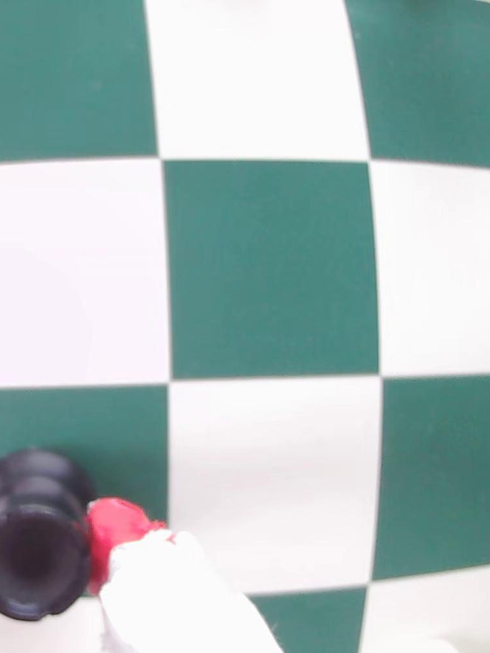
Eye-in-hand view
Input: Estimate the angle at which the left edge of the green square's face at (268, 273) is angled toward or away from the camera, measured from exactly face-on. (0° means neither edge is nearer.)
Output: Toward the camera by 10 degrees
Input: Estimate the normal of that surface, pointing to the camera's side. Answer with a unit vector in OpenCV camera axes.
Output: x=0.15, y=0.00, z=-0.99
